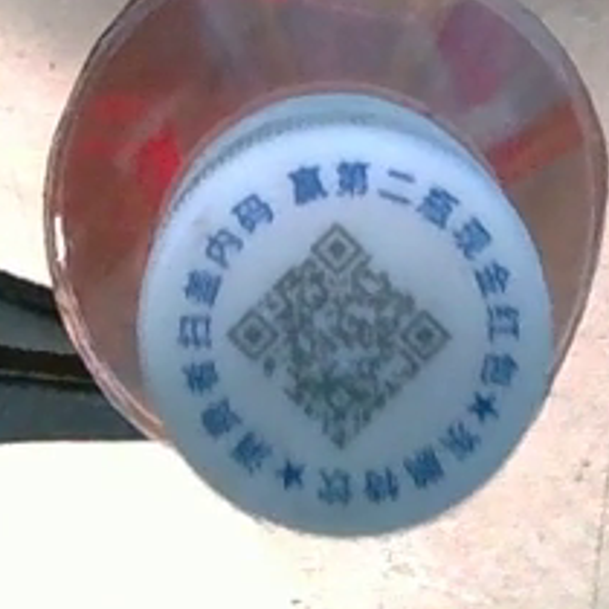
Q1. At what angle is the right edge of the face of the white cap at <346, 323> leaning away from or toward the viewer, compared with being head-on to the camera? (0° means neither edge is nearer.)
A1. 0 deg

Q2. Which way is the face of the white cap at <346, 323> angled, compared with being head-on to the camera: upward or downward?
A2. Down

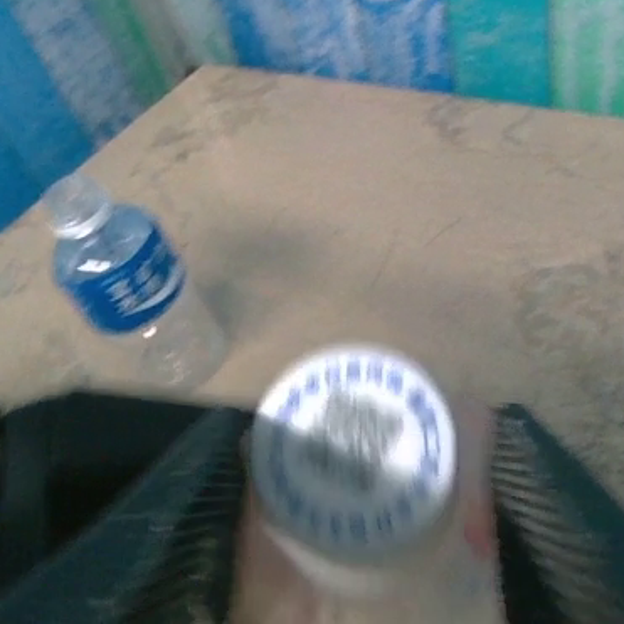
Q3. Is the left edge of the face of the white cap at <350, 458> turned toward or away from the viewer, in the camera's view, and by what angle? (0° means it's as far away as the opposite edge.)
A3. 8 deg away

